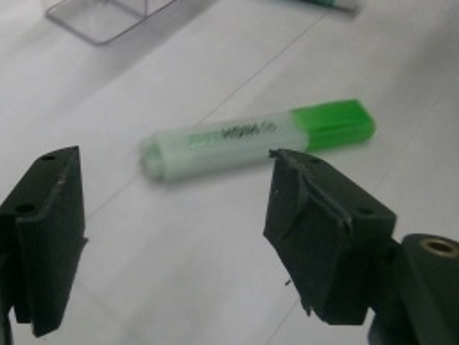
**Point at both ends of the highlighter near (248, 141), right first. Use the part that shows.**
(374, 116) and (140, 163)

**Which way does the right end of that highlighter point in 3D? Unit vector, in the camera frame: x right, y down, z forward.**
(0.91, -0.19, 0.36)

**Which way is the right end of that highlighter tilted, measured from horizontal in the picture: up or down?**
up

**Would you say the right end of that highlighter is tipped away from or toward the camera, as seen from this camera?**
away from the camera

